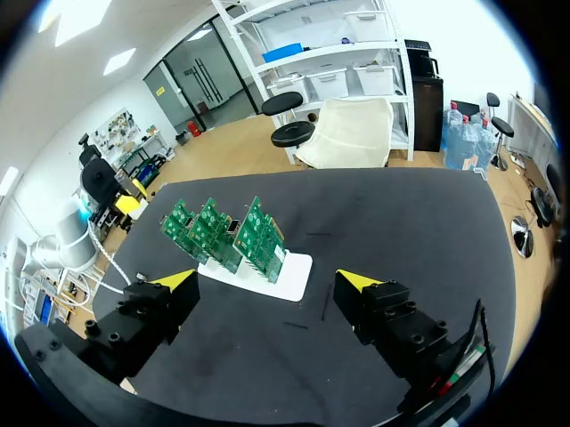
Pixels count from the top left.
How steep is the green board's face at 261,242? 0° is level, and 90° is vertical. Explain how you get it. Normal (right, down, forward): (0.91, 0.03, -0.42)
Up: (-0.32, -0.63, -0.71)
Result: 90 degrees.
